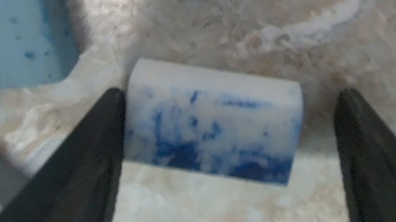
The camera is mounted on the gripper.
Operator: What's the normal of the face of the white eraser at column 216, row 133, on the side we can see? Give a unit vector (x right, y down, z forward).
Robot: [-0.14, 0.64, -0.75]
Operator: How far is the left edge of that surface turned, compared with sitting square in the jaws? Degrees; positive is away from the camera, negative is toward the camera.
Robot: 3
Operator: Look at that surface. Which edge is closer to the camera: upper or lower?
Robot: The upper edge
